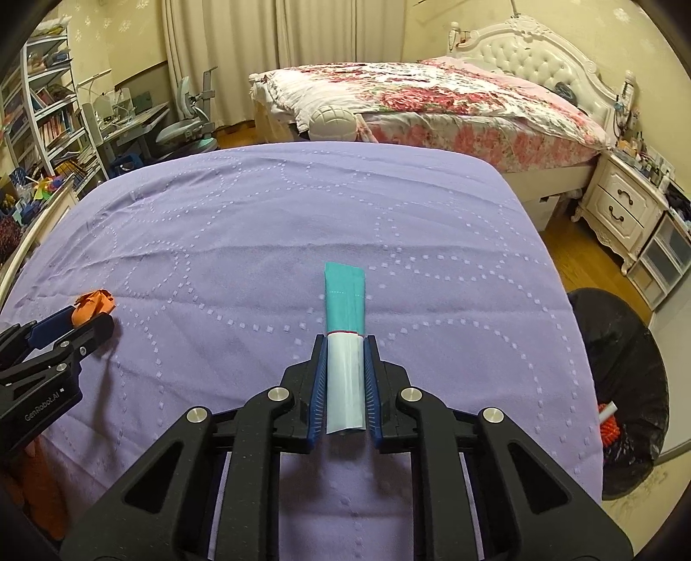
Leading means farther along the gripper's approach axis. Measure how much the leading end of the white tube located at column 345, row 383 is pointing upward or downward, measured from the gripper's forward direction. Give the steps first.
Ends: upper column 345, row 332; lower column 345, row 433
Axis, lower to upper (right, down, forward): (-0.01, -0.77, 0.64)
Fingers: (0.00, -0.26, 0.96)
Result: 35° up
